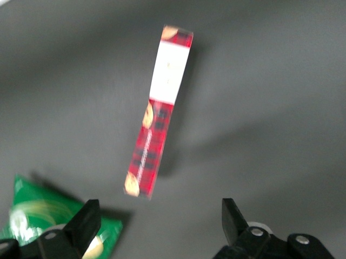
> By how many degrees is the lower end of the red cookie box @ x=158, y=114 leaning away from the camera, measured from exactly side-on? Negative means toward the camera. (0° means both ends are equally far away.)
9
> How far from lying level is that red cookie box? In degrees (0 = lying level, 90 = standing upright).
0°.
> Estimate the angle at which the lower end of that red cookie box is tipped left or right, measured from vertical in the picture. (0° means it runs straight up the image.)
15° left.
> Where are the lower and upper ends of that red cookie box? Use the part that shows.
x=136, y=197 and x=180, y=28
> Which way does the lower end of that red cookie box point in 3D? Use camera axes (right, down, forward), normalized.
(-0.27, 0.95, 0.18)
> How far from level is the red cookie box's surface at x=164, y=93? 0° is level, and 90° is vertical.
1°.
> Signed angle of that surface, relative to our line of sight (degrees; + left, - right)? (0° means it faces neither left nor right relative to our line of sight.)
5
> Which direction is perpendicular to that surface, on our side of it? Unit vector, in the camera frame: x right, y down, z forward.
(-0.04, 0.16, -0.99)
